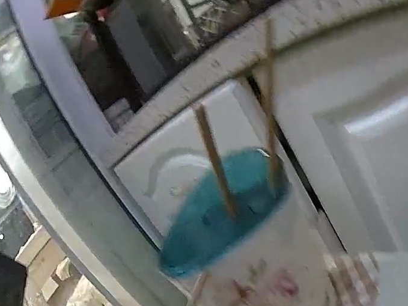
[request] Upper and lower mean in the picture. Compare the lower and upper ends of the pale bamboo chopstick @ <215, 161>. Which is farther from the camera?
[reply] upper
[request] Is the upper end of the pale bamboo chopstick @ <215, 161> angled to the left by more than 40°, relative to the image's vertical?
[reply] no
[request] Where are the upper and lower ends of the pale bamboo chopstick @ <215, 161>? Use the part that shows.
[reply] <197, 104> and <235, 218>
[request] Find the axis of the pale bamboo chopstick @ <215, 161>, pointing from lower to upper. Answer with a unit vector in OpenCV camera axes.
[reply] x=-0.34, y=-0.91, z=0.24
